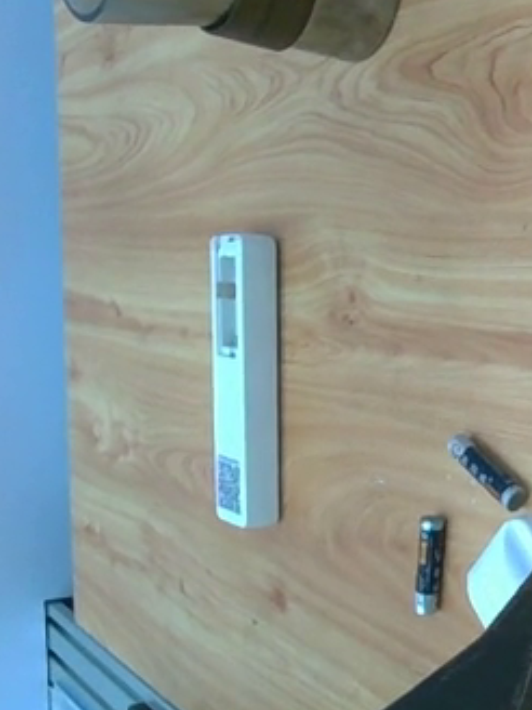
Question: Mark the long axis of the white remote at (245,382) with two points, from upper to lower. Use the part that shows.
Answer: (242,233) and (249,527)

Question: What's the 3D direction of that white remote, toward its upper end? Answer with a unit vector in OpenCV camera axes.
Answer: x=0.00, y=-1.00, z=-0.02

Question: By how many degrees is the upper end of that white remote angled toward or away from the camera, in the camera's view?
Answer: toward the camera by 3°

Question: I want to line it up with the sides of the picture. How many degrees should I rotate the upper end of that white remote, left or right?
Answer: turn it right by 1°

